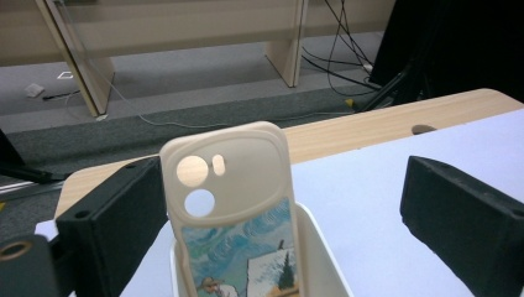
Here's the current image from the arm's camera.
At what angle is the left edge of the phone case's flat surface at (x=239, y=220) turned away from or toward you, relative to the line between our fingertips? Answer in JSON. {"direction": "toward", "degrees": 17}
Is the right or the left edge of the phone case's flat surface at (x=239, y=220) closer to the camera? left
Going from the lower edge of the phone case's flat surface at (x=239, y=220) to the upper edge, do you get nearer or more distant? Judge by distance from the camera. nearer
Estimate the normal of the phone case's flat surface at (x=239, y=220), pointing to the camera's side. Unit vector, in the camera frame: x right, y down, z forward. x=0.30, y=0.21, z=-0.93
